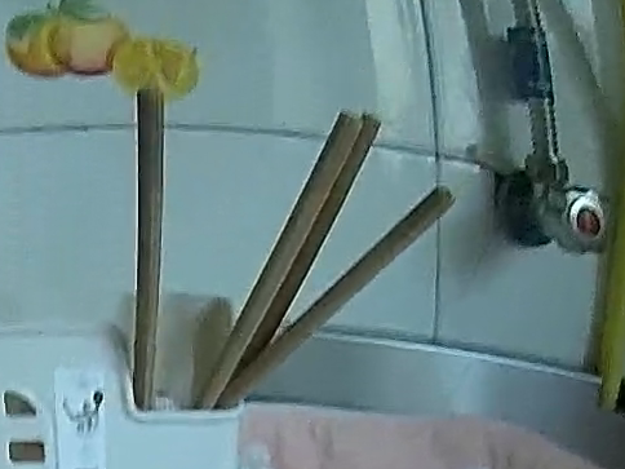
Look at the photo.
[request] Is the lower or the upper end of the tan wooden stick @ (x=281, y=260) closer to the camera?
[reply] upper
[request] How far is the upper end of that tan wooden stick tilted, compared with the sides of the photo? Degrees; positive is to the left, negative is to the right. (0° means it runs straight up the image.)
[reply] -27
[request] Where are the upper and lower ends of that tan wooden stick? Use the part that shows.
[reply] (x=353, y=113) and (x=202, y=408)
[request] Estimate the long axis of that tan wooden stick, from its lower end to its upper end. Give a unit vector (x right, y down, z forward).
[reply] [0.47, -0.83, -0.30]
